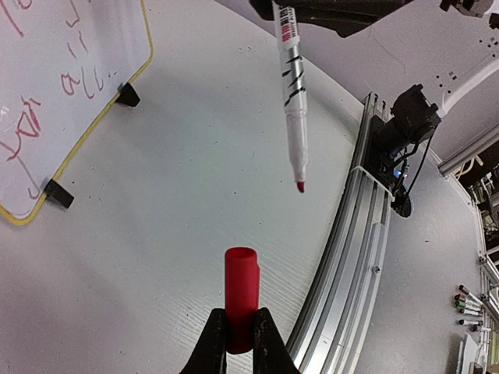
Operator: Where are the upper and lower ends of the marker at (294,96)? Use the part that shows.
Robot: (282,0) and (302,192)
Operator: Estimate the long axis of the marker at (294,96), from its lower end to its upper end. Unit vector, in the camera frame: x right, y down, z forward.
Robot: (-0.07, -1.00, -0.06)
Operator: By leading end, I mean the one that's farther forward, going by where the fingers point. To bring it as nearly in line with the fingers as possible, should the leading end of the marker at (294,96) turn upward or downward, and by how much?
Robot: Turn it downward by 67°.
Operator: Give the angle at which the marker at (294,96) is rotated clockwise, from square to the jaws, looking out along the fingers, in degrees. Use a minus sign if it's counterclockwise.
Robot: -4
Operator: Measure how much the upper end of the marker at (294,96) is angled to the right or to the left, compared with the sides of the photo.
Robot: To the left by 6°.
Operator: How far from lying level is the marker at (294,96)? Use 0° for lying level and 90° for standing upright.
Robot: 30°.
